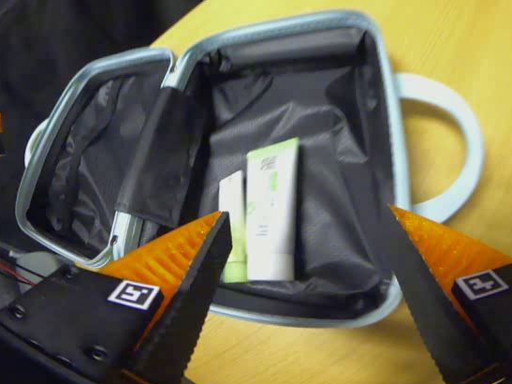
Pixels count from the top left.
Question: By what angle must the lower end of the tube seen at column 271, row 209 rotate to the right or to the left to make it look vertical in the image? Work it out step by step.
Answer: Ends: lower column 271, row 281; upper column 273, row 137
Result: Turn it to the right by 1°.

